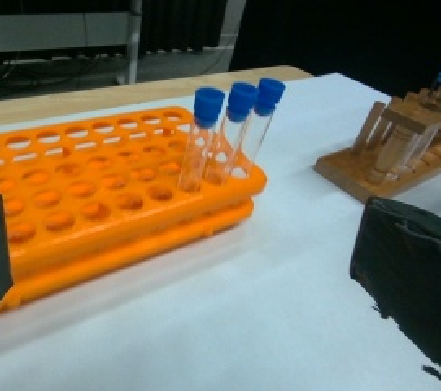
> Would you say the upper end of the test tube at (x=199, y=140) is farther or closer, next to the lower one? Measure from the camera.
closer
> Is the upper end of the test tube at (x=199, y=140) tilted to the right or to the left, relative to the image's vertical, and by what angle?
to the right by 15 deg
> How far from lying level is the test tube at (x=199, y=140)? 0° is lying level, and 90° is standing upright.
84 deg
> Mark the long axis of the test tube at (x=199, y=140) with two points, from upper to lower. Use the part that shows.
(x=213, y=87) and (x=186, y=191)
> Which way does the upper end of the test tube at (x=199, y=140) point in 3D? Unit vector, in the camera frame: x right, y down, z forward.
(0.25, -0.69, -0.68)
